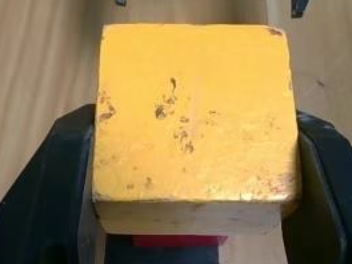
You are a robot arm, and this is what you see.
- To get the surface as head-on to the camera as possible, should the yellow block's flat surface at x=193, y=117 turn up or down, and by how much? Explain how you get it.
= Normal (right, down, forward): x=0.02, y=-0.31, z=-0.95
Result: Turn it 20 degrees down
